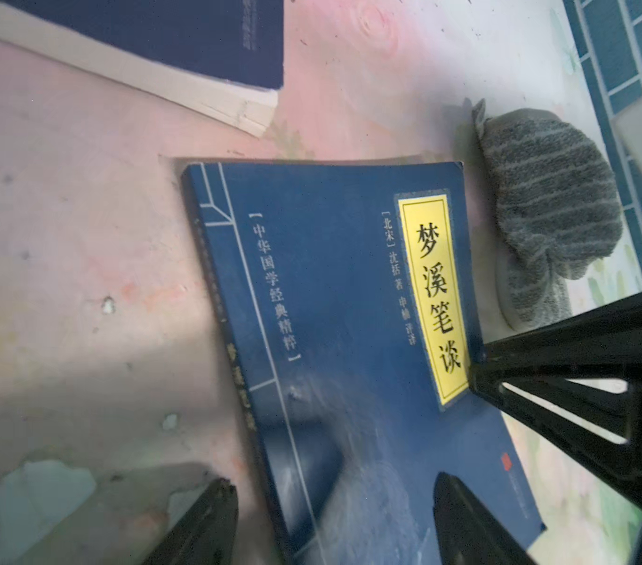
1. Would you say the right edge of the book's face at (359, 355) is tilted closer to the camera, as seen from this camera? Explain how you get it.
Normal (right, down, forward): (0.53, -0.17, -0.83)
Result: No
